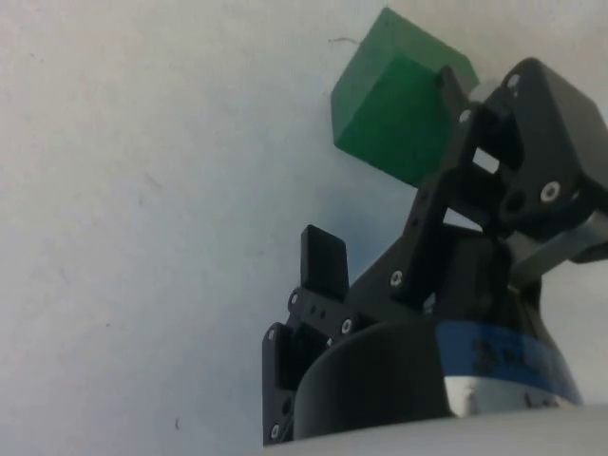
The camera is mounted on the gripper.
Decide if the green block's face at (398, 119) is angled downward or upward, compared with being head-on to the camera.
downward
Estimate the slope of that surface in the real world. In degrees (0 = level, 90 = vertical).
6°
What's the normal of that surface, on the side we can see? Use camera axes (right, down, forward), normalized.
(-0.10, 0.64, -0.76)
